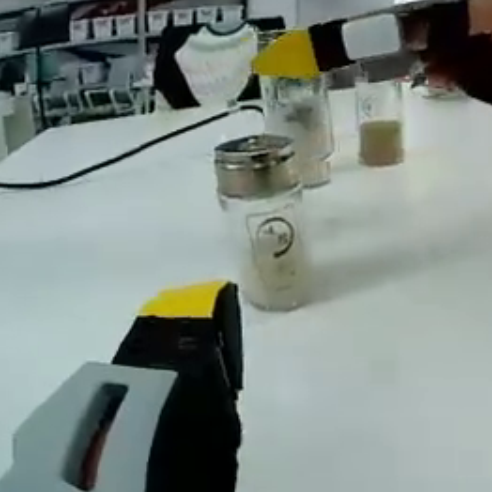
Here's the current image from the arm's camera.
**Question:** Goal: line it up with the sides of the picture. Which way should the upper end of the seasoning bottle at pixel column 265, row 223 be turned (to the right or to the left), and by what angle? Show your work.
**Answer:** Ends: upper column 253, row 135; lower column 283, row 310
Result: turn it right by 10 deg

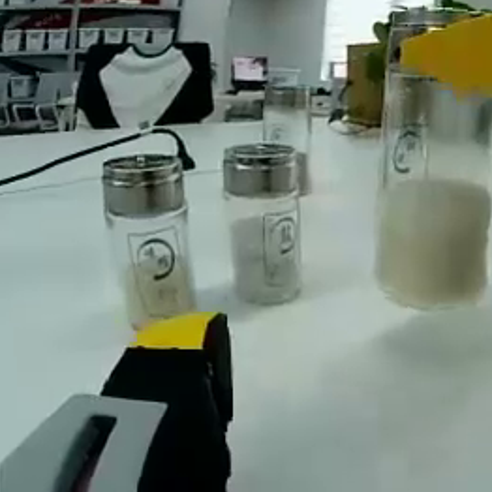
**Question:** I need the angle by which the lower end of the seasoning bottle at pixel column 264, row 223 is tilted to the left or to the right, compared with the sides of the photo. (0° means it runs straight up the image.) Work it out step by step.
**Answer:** Ends: lower column 268, row 303; upper column 265, row 143
Result: right by 1 deg

